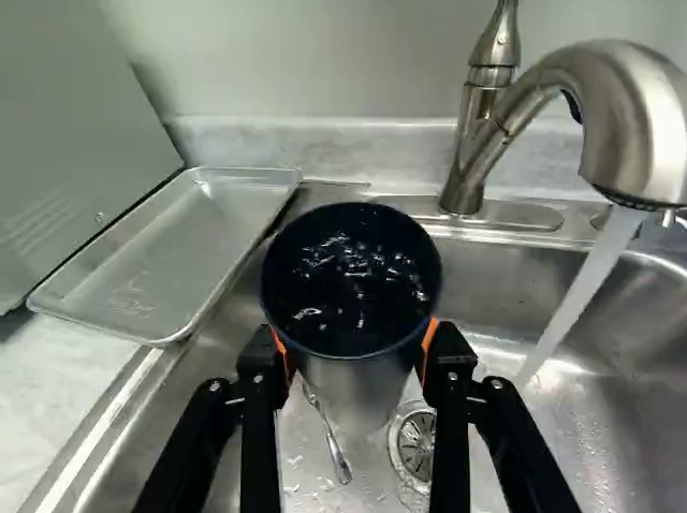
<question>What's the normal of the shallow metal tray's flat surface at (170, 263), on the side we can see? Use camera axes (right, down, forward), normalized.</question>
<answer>(-0.09, -0.70, -0.70)</answer>
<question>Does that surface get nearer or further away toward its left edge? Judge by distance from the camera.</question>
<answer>Further away.</answer>
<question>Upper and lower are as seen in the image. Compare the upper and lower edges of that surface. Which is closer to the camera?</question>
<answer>The lower edge.</answer>
